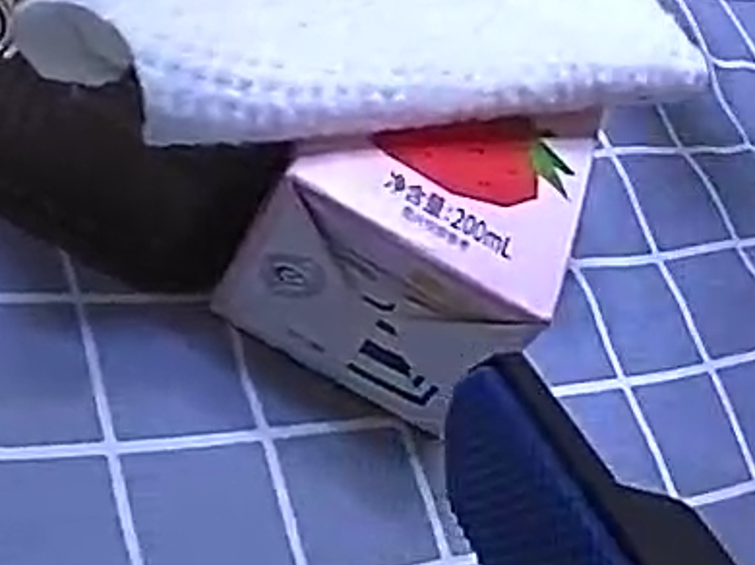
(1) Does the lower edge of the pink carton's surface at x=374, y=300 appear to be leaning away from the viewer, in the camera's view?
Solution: Yes
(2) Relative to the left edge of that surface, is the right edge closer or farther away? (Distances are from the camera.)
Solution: Closer
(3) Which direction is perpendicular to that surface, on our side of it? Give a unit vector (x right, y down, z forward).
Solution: (-0.28, 0.68, -0.68)
